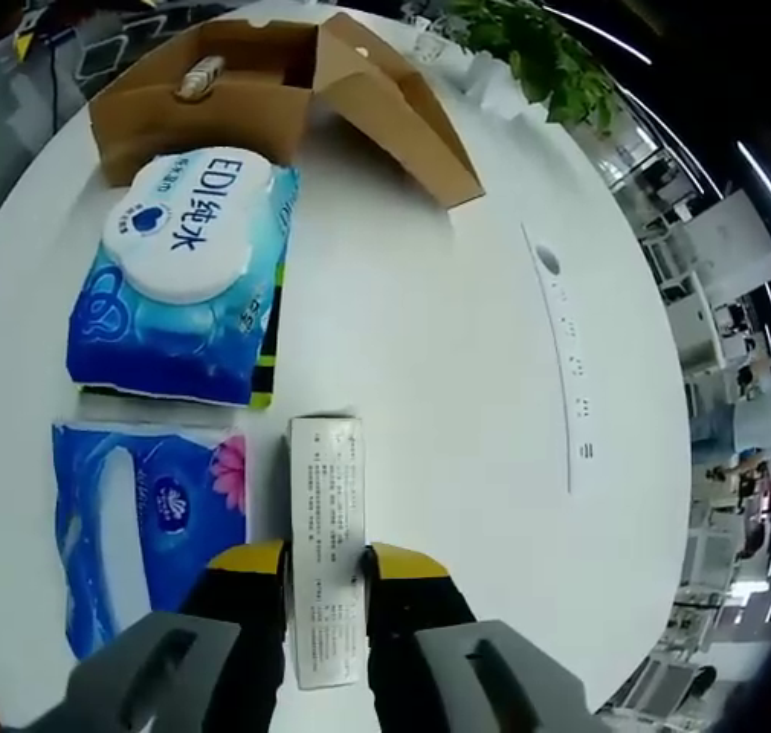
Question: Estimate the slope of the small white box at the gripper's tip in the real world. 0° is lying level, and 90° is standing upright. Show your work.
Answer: Ends: lower 323,688; upper 331,417
Axis, upper to lower (right, down, forward): x=0.01, y=0.96, z=-0.28
Up: x=0.40, y=-0.29, z=-0.87
Result: 2 degrees

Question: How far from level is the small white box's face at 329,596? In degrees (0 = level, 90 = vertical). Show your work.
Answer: Normal (right, down, forward): x=0.23, y=-0.25, z=-0.94
Up: x=0.40, y=-0.29, z=-0.87
Result: 11 degrees

